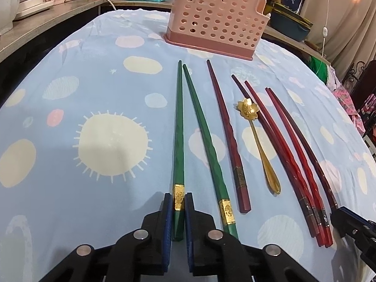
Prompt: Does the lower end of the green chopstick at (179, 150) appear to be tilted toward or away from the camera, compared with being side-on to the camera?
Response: Toward

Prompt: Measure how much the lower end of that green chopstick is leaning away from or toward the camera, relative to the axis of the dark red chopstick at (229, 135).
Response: 1 degree toward

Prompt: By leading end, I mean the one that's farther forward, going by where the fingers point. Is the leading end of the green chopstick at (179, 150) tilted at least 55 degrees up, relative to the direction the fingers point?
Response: No

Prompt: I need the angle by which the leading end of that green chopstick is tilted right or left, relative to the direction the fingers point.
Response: 1 degree right

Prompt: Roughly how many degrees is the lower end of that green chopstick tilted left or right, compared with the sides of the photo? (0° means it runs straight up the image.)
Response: 0 degrees

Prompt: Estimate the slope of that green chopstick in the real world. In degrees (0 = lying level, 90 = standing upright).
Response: 1 degree

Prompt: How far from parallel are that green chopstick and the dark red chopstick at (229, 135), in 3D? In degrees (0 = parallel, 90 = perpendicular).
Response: 1 degree

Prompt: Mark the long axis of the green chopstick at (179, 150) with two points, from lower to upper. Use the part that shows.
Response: (178, 240) and (179, 60)

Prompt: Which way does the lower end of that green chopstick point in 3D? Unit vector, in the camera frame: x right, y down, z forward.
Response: (0.03, 0.76, -0.65)

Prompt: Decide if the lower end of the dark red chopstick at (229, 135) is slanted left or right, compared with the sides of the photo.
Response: Right

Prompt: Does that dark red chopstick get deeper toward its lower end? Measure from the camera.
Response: No

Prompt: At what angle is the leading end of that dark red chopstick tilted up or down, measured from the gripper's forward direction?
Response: 37 degrees up

